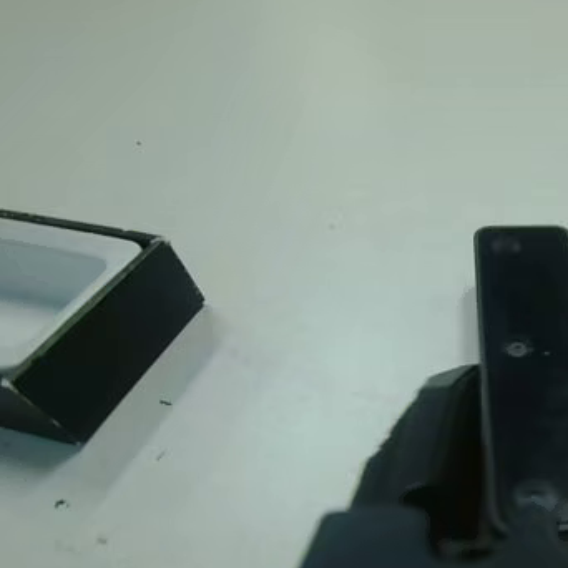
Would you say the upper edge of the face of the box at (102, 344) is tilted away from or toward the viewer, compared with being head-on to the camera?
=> Toward.
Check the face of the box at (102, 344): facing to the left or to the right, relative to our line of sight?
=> Right.
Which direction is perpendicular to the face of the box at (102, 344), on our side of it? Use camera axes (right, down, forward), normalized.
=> [0.82, 0.11, -0.56]
